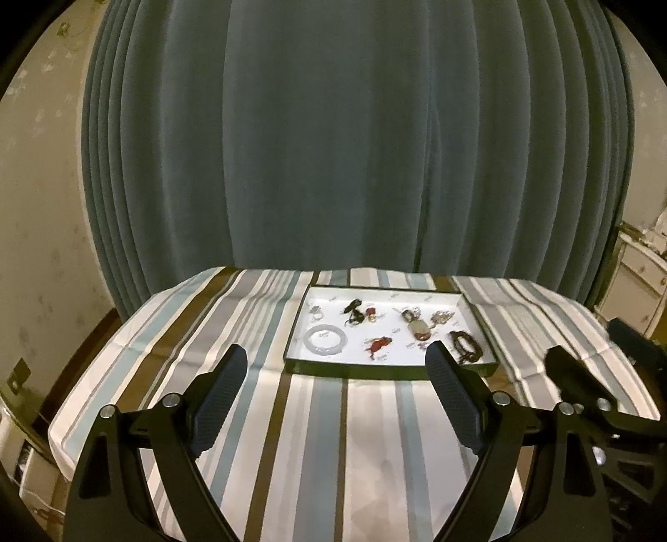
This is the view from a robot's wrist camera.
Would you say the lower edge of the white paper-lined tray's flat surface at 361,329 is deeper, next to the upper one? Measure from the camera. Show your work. Normal (right, down, forward): [0.01, -0.88, -0.47]
Result: no
